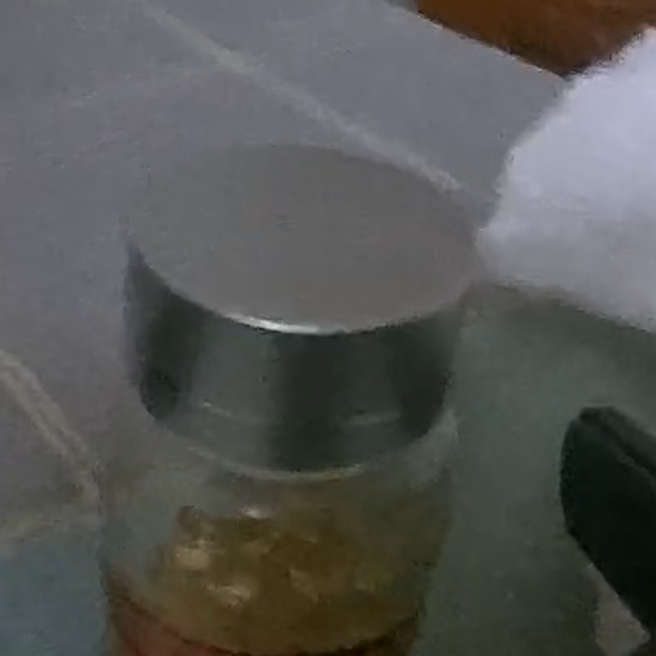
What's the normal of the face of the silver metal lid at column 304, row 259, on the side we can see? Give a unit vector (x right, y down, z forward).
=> (0.13, -0.76, -0.64)
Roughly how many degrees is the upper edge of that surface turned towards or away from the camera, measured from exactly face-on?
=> 53° away from the camera
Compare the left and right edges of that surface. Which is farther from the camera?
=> The right edge
